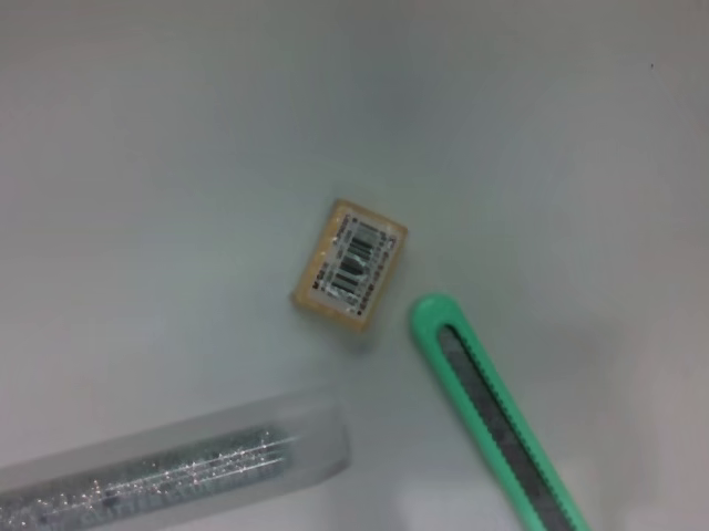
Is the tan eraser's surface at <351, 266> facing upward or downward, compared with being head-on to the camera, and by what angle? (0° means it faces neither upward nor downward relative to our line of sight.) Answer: Upward by 5 deg
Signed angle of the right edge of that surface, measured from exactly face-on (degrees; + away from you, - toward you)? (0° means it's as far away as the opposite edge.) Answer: 5
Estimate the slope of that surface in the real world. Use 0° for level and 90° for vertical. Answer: 1 deg
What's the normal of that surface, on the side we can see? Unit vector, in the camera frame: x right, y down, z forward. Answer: x=0.10, y=-0.09, z=-0.99
